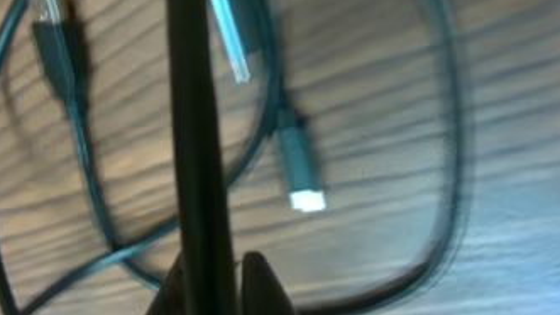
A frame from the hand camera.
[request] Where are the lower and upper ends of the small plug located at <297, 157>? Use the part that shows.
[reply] <310, 212> and <285, 104>
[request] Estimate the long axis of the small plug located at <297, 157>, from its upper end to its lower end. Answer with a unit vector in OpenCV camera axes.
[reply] x=0.22, y=0.94, z=0.28
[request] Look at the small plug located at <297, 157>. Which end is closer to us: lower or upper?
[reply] The upper end.
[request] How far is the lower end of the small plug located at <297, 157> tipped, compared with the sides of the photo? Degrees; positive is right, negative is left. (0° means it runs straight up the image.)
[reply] 13
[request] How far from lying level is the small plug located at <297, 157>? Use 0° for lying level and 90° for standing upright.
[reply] 7°.
